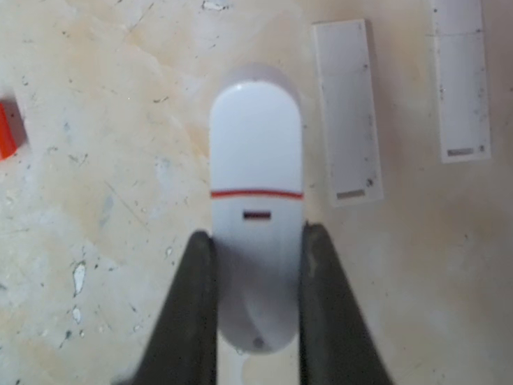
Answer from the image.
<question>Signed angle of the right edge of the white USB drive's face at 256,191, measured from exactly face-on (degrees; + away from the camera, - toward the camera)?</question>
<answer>1</answer>
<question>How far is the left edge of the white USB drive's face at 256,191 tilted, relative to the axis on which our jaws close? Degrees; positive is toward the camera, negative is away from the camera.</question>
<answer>1</answer>
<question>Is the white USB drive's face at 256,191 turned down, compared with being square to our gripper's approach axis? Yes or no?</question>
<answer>no</answer>
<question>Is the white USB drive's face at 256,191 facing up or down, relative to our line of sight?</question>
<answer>down</answer>
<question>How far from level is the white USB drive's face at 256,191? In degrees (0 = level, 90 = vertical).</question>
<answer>15 deg</answer>
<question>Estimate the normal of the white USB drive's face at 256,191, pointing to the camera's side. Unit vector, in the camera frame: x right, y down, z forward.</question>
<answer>(0.01, 0.55, -0.83)</answer>
